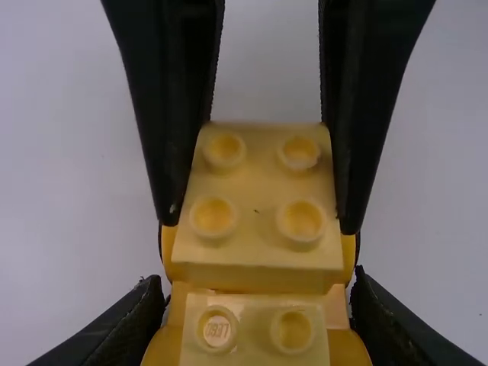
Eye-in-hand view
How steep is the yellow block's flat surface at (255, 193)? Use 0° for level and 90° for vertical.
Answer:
9 degrees
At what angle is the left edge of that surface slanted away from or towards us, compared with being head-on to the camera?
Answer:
Away from us by 3 degrees
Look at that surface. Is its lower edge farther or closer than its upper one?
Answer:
Closer
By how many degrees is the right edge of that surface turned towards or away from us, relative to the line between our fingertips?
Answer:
Towards us by 3 degrees
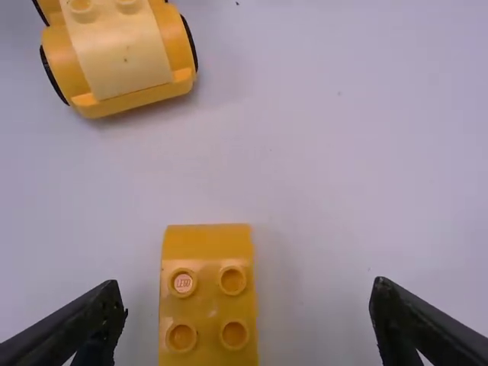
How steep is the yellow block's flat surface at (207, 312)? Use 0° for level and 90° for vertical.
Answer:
5 degrees
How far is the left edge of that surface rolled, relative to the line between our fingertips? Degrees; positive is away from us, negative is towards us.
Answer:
-6
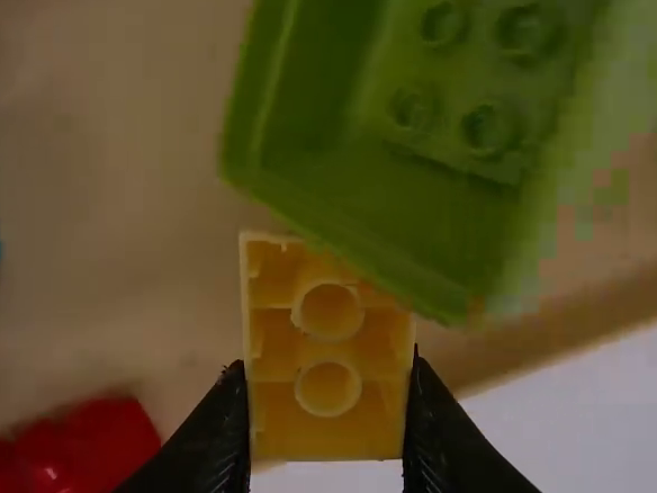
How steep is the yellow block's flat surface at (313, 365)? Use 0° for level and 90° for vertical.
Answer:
12 degrees
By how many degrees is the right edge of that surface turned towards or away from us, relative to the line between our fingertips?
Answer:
Towards us by 1 degree
